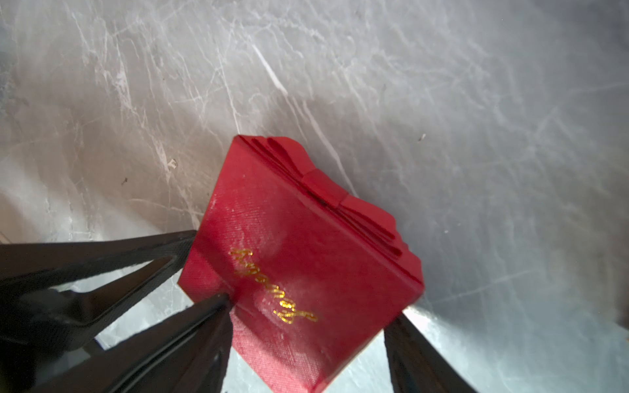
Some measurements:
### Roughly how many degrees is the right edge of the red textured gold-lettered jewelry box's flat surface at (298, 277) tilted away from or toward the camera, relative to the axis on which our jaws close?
22 degrees toward the camera

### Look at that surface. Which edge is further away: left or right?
the left edge

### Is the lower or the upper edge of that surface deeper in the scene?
the lower edge

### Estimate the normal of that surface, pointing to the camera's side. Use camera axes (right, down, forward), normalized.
x=-0.35, y=0.18, z=-0.92

